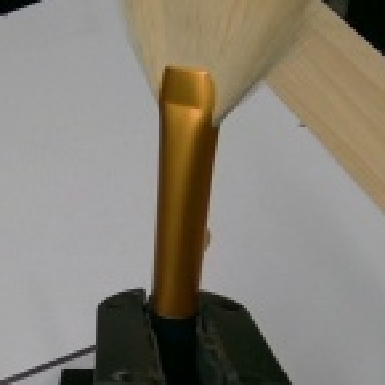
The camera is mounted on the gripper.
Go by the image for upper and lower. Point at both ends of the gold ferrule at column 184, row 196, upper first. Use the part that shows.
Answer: column 194, row 68 and column 175, row 316
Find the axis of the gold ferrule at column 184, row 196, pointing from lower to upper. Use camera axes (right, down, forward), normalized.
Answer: x=0.07, y=-0.96, z=-0.28
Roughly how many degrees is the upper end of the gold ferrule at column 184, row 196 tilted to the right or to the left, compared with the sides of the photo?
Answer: 4° right
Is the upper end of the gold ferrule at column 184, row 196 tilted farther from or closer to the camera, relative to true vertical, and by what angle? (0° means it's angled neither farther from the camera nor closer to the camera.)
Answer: 33° farther
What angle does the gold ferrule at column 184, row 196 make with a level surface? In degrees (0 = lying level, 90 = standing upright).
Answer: 57°
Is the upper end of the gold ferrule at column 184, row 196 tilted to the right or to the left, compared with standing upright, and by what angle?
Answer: 4° right
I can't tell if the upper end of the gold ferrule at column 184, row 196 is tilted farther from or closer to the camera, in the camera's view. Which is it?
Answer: Closer
